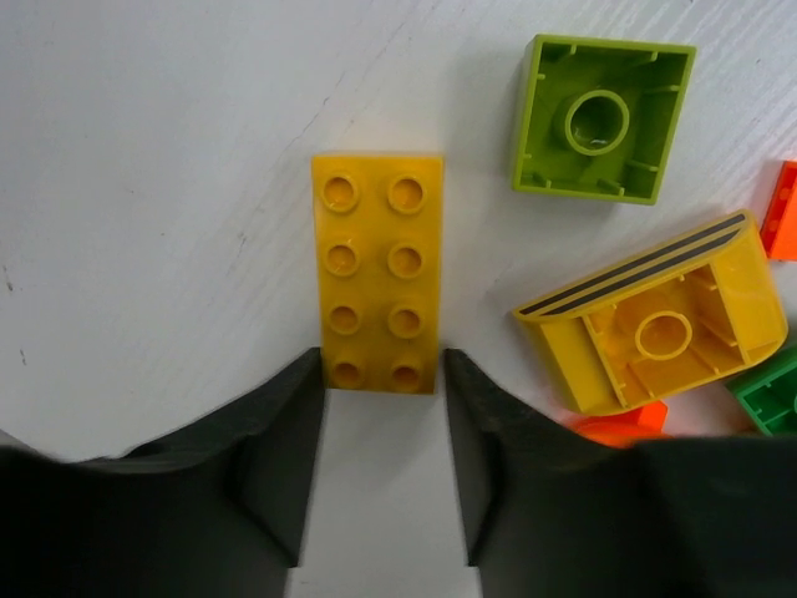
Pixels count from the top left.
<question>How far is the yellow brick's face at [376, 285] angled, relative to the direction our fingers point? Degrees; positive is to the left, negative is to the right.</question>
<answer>6</answer>
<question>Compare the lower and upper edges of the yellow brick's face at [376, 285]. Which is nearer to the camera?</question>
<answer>Upper.</answer>
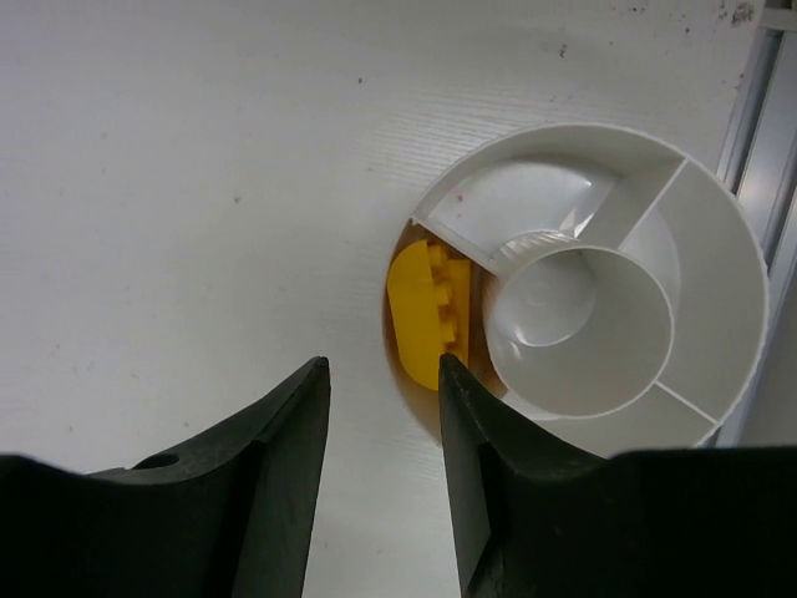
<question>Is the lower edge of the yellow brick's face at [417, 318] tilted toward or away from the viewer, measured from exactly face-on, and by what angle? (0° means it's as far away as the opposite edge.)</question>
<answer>12 deg away.</answer>
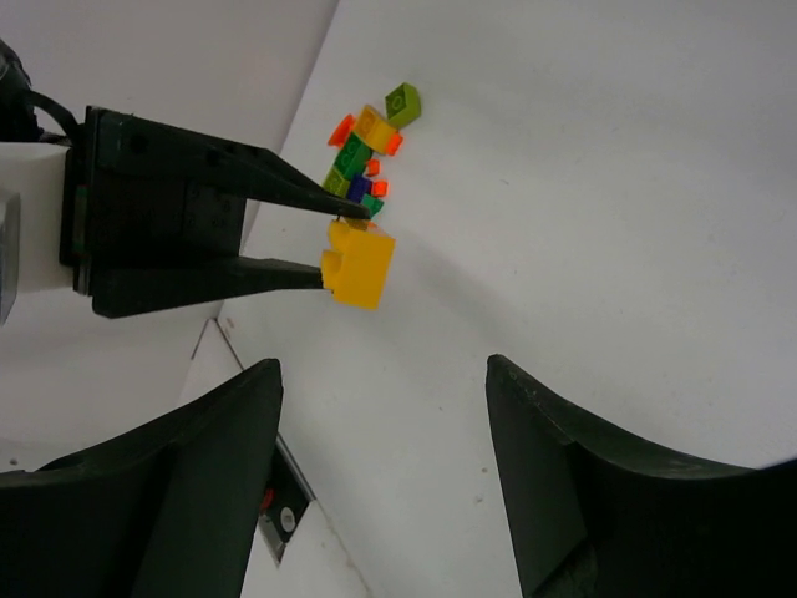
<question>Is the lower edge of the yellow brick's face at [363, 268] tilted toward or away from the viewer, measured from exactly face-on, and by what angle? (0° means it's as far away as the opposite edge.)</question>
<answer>9 deg away.</answer>
